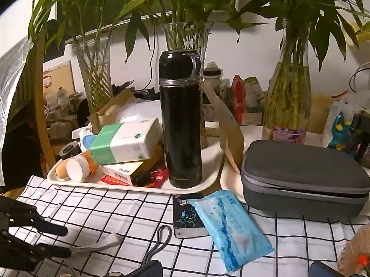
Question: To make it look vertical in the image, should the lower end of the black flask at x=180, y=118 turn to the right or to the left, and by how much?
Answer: turn it to the left by 2°

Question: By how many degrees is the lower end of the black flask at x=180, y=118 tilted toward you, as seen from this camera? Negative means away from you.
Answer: -24

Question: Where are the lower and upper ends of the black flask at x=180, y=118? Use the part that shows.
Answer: x=184, y=188 and x=180, y=49

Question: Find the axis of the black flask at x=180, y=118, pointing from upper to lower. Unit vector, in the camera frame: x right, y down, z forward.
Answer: [0.05, 0.89, 0.45]

